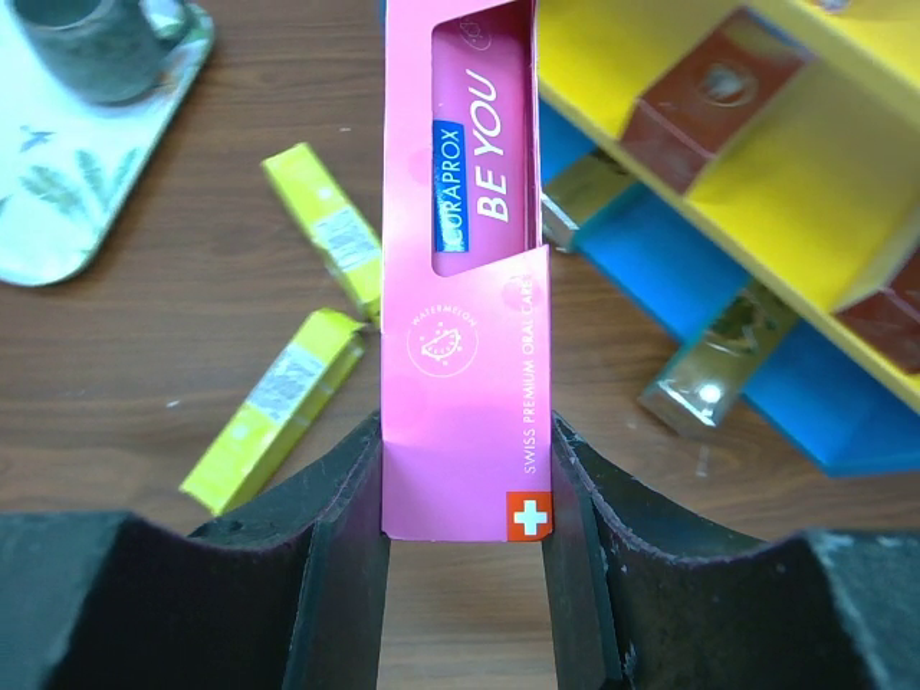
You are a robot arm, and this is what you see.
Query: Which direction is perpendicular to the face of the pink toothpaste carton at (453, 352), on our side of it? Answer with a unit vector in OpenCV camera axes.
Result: x=-0.04, y=-0.13, z=-0.99
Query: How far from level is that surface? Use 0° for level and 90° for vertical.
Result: 10°
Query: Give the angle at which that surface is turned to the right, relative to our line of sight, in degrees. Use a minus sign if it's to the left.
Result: -3
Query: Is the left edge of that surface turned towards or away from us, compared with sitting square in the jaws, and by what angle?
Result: away by 1°
